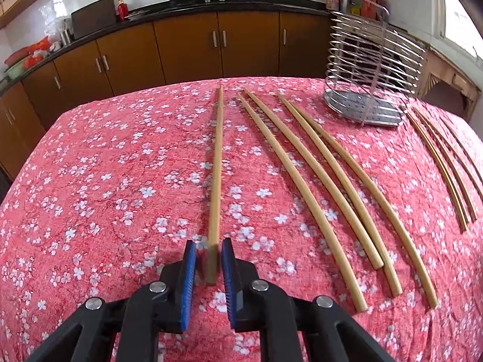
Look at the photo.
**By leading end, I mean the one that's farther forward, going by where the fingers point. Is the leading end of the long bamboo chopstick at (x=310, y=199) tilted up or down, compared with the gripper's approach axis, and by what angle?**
up by 35 degrees

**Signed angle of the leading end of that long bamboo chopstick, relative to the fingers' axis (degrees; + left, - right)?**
15

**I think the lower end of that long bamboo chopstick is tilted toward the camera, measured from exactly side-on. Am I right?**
yes

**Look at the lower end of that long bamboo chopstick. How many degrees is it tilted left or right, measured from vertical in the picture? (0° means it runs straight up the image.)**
right by 30 degrees

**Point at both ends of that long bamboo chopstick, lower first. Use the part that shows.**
(x=362, y=312) and (x=238, y=96)

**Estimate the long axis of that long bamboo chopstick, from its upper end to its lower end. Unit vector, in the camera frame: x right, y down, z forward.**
(0.31, 0.72, -0.62)

